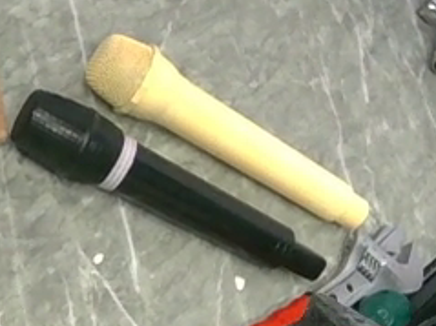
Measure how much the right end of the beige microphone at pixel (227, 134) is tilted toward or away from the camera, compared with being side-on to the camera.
27° away from the camera
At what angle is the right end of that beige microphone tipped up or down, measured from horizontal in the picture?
32° down
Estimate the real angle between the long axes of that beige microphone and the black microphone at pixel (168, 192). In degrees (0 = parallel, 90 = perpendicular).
2°
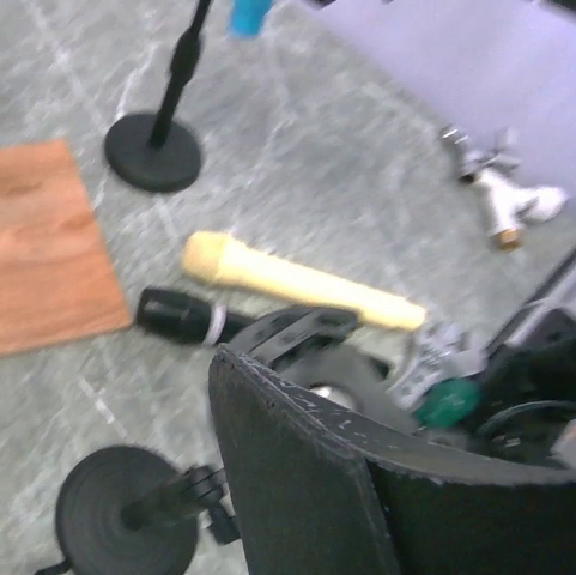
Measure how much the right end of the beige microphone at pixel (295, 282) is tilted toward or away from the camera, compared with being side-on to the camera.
27° away from the camera
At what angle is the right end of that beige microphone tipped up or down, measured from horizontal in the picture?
16° down
